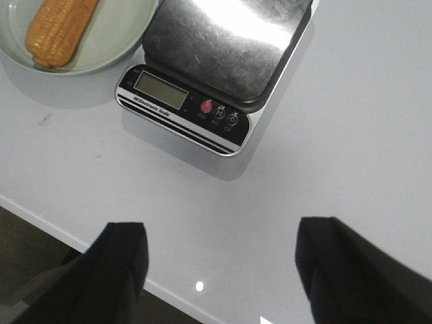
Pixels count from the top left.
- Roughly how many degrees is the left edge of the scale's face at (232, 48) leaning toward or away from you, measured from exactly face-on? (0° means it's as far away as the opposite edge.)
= away from me by 2 degrees
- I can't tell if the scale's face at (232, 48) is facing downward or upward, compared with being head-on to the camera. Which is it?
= upward
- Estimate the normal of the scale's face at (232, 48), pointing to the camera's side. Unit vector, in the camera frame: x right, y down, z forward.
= (-0.07, -0.15, -0.99)
